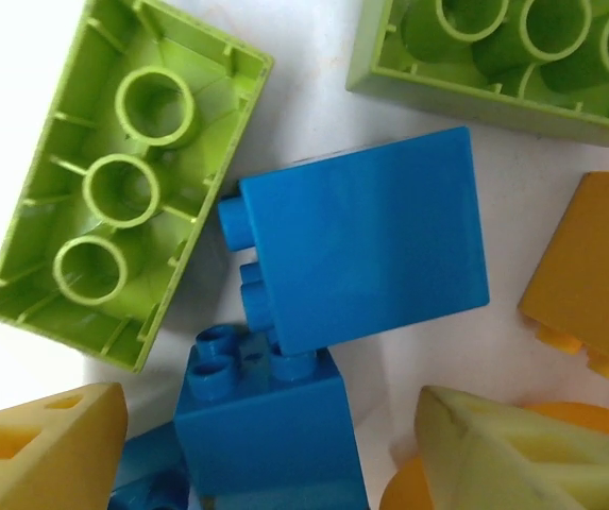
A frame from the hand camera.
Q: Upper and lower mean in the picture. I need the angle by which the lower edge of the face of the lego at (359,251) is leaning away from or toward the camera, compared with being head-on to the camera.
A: Away from the camera by 10 degrees
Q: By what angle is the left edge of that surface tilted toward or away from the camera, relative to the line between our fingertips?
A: Toward the camera by 4 degrees
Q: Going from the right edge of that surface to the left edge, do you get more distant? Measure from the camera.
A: No
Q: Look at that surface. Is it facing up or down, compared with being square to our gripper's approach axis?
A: Up
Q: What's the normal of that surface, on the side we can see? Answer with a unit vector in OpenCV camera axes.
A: x=0.14, y=0.18, z=-0.97
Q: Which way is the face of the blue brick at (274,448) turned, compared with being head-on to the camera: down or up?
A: Down
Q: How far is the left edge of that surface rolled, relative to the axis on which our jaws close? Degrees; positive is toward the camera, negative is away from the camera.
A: 4
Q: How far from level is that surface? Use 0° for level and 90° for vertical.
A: 2 degrees
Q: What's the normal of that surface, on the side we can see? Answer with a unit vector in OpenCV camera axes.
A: x=0.15, y=0.17, z=-0.97
